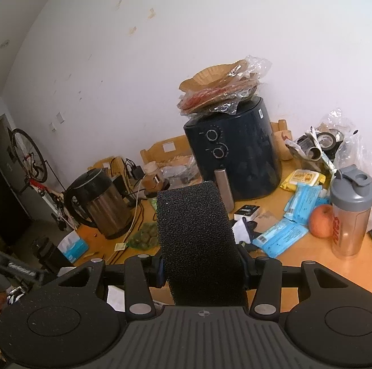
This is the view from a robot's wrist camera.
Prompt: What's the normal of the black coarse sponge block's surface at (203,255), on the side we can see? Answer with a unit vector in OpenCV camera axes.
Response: x=-0.08, y=-0.27, z=-0.96

